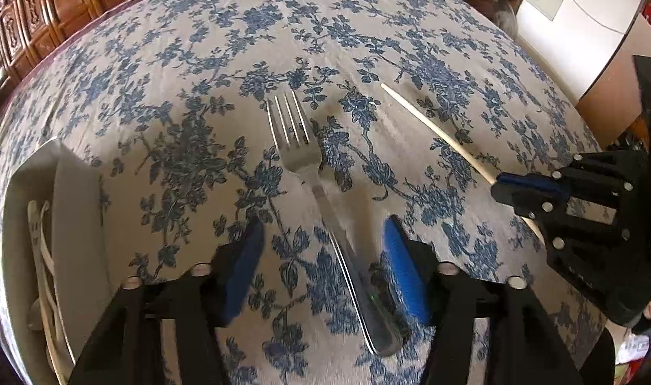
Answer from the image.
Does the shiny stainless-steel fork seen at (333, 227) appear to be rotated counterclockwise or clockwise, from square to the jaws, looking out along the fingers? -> counterclockwise
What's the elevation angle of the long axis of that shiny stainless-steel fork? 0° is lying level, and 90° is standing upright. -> 0 deg
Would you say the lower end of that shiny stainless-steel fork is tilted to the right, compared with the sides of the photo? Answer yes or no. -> yes
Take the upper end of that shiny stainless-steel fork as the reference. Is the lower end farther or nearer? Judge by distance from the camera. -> nearer
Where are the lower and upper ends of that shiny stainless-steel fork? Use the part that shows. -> (391, 354) and (278, 95)
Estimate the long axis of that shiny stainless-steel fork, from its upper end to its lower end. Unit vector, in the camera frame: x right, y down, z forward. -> x=0.38, y=0.86, z=-0.33
